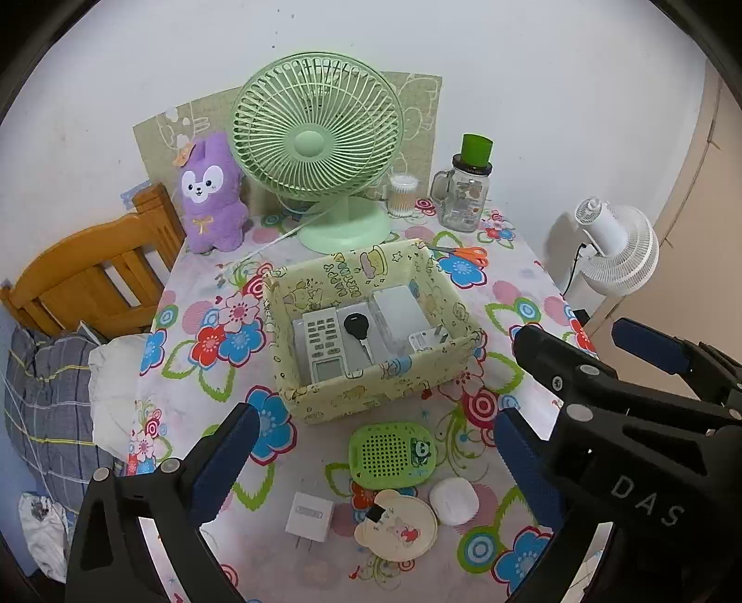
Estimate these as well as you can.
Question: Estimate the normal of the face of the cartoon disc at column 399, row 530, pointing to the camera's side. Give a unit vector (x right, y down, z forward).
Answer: [0.00, -0.64, -0.77]

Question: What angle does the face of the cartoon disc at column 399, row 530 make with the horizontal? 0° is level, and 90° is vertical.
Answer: 1 degree

